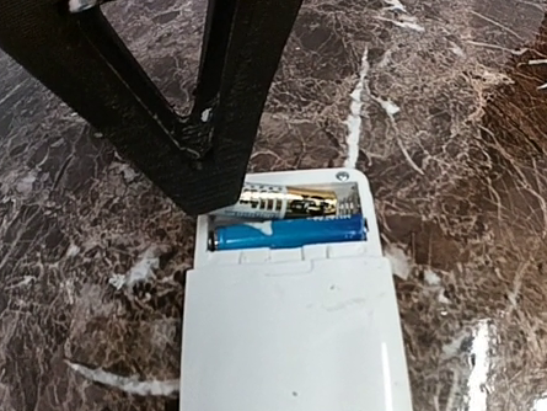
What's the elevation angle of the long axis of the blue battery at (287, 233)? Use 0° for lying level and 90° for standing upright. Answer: 0 deg.
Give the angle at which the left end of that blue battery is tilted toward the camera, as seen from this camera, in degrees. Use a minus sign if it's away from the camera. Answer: -2
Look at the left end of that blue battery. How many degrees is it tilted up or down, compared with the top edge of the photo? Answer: Down by 4 deg.
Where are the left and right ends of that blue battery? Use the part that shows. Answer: (210, 239) and (365, 228)
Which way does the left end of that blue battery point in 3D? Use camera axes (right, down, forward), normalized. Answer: [-1.00, 0.07, 0.07]
